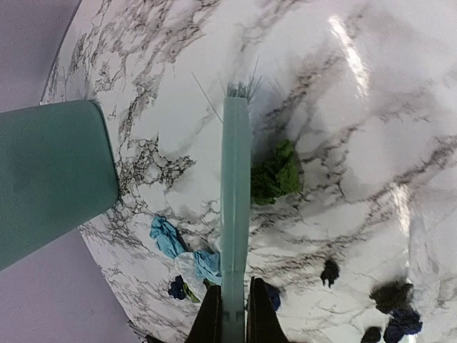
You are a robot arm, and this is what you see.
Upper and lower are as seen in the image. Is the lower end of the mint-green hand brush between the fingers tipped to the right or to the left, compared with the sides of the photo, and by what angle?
1° to the left.
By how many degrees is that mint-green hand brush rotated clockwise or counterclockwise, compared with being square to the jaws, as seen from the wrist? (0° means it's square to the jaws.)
3° clockwise.
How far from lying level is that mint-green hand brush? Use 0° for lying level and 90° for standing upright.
32°.
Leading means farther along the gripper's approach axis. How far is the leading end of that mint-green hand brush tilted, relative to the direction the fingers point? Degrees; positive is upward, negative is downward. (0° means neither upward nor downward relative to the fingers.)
47
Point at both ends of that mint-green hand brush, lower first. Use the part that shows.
<230, 342> and <237, 93>
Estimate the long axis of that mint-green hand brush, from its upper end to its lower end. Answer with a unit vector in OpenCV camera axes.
(-0.03, 0.96, -0.28)
